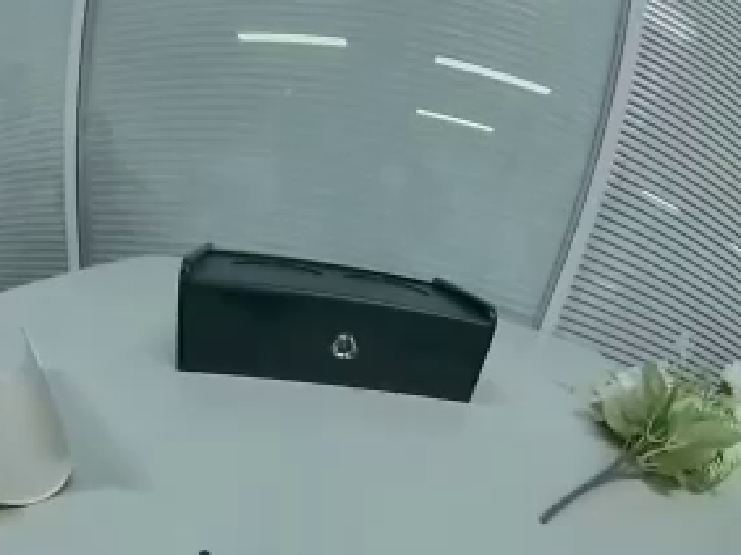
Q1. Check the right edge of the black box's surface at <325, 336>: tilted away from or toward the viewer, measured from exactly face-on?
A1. away

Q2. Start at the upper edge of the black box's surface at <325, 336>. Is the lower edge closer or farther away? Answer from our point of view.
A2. farther away

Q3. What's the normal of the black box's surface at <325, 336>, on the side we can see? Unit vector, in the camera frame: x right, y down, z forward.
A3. [0.24, 0.13, -0.96]

